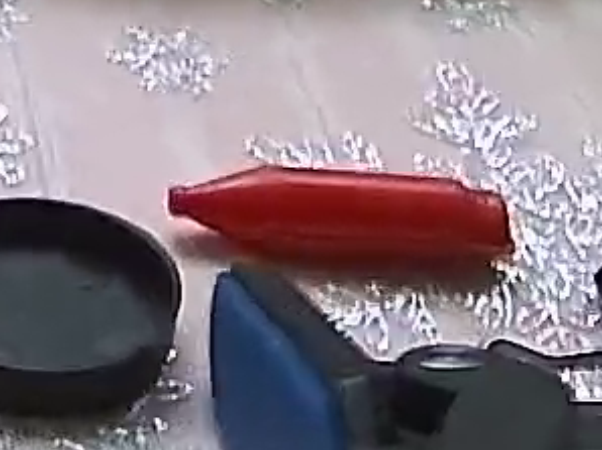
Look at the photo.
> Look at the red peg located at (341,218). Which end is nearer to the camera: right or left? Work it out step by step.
Ends: right (513,232); left (167,202)
Axis, left to right (right, down, forward): (0.98, 0.10, 0.17)
Result: Left
